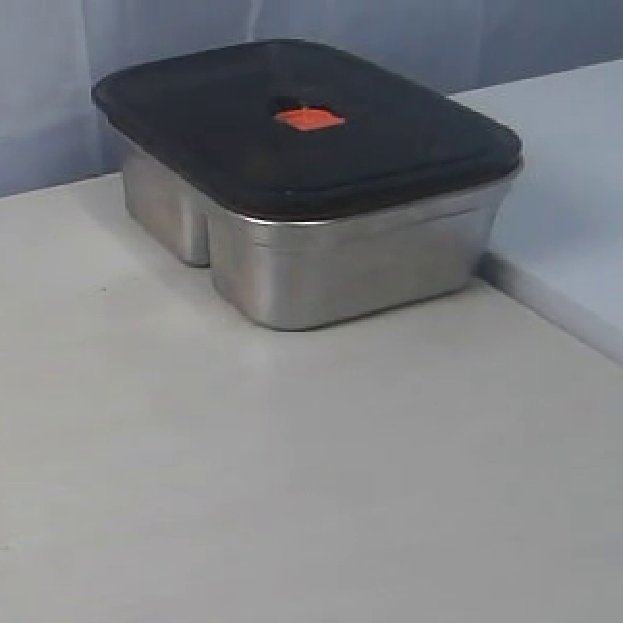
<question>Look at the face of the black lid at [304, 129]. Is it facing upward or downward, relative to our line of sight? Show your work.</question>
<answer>Normal (right, down, forward): [0.04, -0.87, -0.50]
Result: upward</answer>
